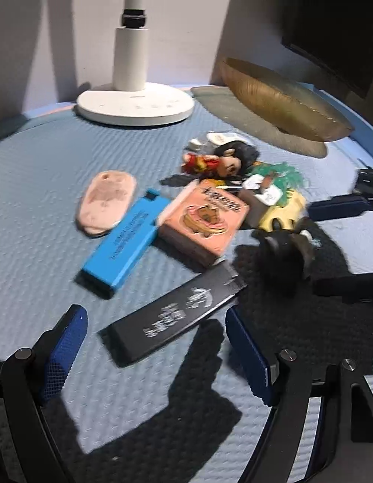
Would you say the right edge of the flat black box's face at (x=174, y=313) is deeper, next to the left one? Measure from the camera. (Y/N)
Y
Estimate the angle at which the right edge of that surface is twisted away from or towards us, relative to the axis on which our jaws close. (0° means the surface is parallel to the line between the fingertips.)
6 degrees away
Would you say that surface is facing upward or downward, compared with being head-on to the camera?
up
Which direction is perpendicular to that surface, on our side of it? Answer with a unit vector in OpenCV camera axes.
(0.24, -0.53, -0.81)
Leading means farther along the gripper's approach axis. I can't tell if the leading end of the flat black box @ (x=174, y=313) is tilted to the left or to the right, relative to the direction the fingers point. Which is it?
right
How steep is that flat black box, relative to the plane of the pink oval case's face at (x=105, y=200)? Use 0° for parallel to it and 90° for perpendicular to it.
3 degrees
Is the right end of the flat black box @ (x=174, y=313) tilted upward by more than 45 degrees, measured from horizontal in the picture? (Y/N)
N
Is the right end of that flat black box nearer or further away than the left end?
further away
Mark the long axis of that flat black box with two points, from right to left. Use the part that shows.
(x=236, y=271) and (x=110, y=351)
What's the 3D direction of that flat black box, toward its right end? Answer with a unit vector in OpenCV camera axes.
(0.77, -0.40, 0.49)
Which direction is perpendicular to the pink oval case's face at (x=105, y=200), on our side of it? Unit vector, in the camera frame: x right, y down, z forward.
(0.18, -0.52, -0.83)
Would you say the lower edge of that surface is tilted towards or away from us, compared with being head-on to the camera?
towards
